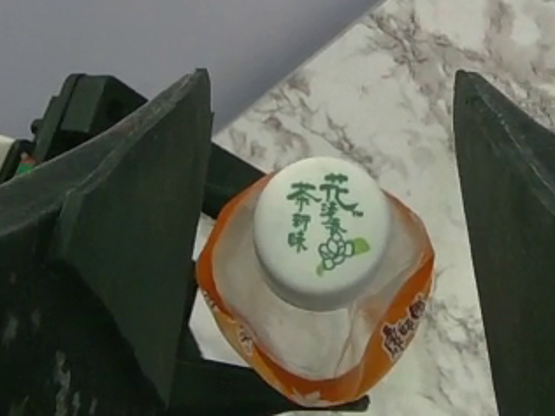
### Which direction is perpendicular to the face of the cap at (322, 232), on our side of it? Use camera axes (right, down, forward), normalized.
[-0.14, -0.25, -0.96]

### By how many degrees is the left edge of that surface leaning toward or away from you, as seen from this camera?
away by 5°

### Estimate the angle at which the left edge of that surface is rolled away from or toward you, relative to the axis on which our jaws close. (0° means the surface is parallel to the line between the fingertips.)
away by 1°

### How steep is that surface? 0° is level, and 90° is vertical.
21°

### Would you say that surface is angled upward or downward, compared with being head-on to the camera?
up

